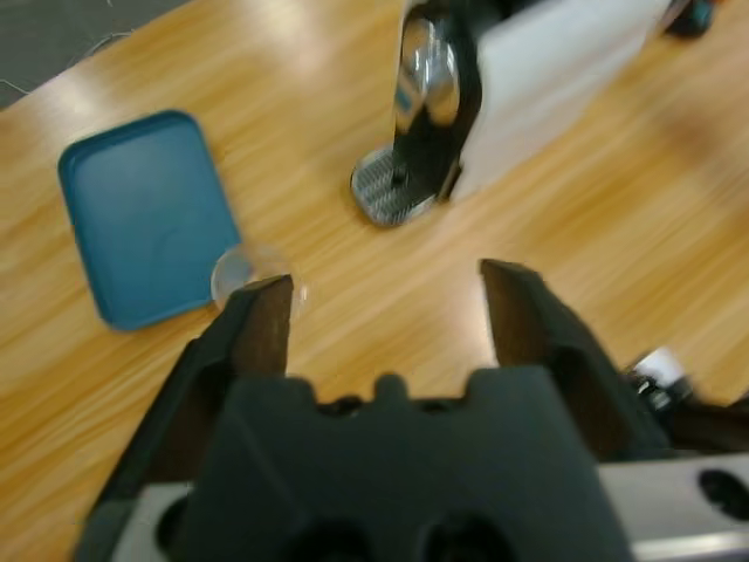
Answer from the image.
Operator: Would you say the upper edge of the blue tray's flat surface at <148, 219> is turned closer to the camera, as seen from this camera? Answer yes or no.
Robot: no
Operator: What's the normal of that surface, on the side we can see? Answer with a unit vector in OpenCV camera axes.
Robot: x=0.03, y=-0.18, z=-0.98
